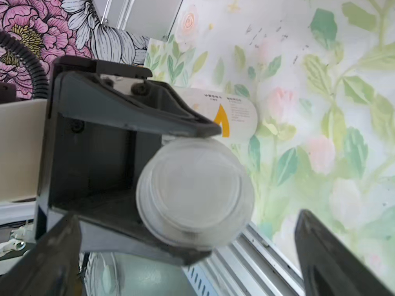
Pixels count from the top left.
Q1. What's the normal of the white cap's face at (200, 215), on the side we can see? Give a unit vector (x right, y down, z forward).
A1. (-0.04, 0.13, -0.99)

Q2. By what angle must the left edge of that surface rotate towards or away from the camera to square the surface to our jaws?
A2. Turn it towards the camera by 5 degrees.

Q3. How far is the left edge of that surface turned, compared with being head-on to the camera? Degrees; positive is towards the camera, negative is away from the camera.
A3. -2

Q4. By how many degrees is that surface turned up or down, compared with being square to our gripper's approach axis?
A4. Up by 34 degrees.

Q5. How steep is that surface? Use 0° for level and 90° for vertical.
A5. 50 degrees.

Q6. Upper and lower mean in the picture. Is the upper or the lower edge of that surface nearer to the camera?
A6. The upper edge.

